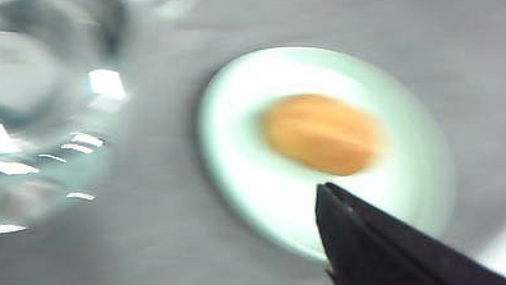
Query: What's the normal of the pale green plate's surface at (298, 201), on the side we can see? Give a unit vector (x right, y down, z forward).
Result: [0.35, -0.48, -0.81]
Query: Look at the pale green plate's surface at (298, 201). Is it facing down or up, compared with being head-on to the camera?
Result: Up.
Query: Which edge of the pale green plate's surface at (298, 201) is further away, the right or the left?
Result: Right.
